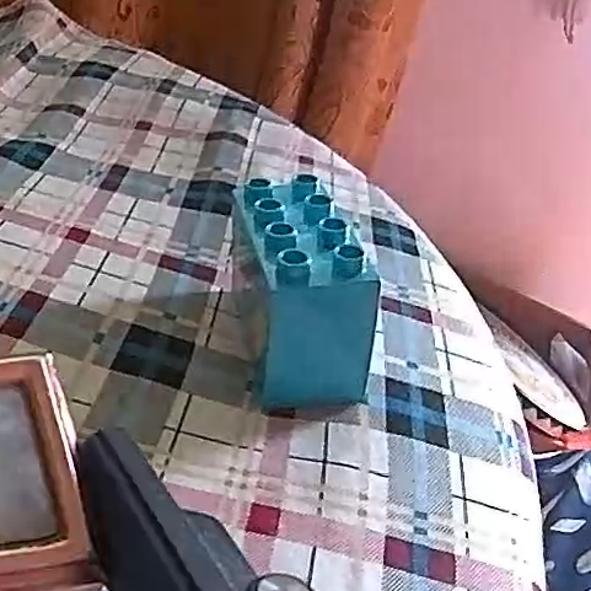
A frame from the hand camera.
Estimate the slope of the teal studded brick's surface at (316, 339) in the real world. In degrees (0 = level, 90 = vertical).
84°
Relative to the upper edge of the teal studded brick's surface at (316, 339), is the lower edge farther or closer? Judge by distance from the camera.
farther
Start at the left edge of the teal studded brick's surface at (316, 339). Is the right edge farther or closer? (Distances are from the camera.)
farther
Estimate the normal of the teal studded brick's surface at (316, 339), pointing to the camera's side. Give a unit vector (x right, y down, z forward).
x=0.24, y=0.46, z=-0.85
